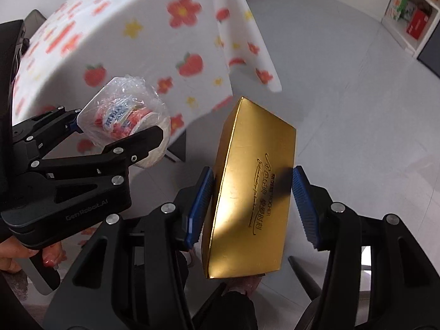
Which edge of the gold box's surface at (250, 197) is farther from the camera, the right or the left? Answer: right
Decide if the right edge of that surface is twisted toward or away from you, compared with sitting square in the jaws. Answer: away
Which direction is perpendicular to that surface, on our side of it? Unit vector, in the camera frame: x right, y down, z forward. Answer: [0.44, -0.09, -0.89]
